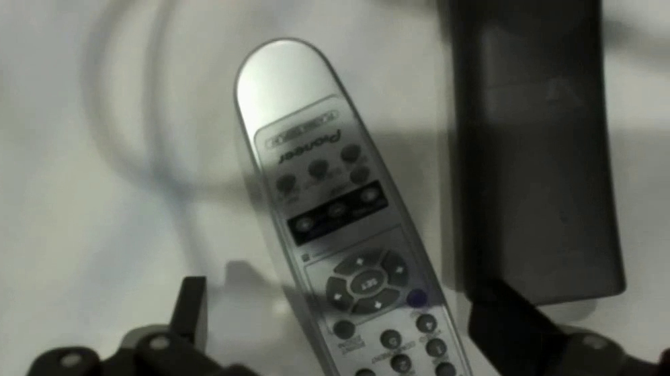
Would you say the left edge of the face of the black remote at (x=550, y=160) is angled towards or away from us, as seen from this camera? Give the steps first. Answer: Normal (right, down, forward): [0.14, -0.02, -0.99]
Result: Towards us.
